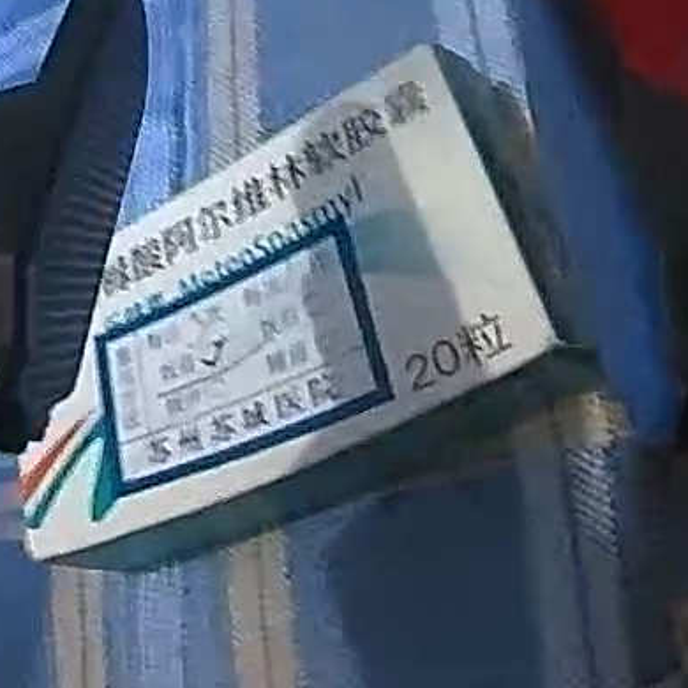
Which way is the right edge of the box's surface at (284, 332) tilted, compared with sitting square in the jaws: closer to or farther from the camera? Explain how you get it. Normal (right, down, forward): [-0.54, -0.22, -0.81]
Line between the fingertips: [1.00, 0.00, 0.02]
Result: closer
